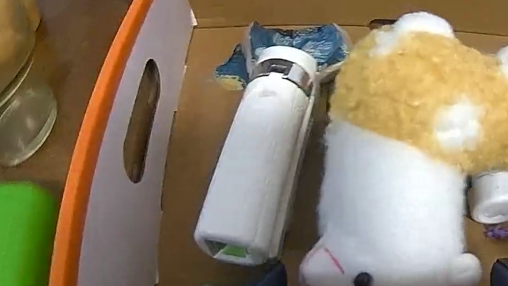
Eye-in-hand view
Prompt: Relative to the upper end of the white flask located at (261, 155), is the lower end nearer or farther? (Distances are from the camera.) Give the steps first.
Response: Ends: lower (233, 265); upper (296, 48)
Axis, upper to lower (right, down, forward): x=-0.26, y=0.81, z=-0.52
Result: nearer

